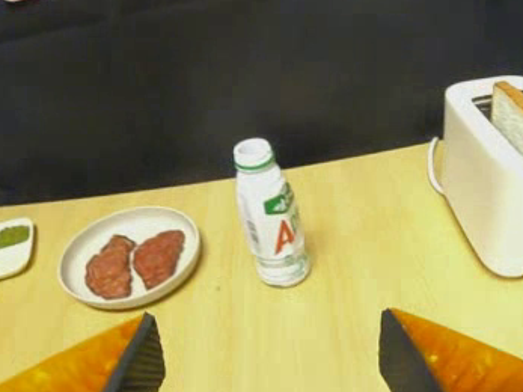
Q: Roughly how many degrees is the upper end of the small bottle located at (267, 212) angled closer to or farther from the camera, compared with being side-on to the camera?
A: Closer to the camera by 31°
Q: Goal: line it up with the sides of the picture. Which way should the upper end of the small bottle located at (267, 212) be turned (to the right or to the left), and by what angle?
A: Turn it to the right by 15°
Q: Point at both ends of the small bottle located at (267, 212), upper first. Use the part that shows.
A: (248, 139) and (288, 286)
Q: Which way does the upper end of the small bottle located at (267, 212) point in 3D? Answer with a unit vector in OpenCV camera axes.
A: (-0.21, -0.87, -0.46)
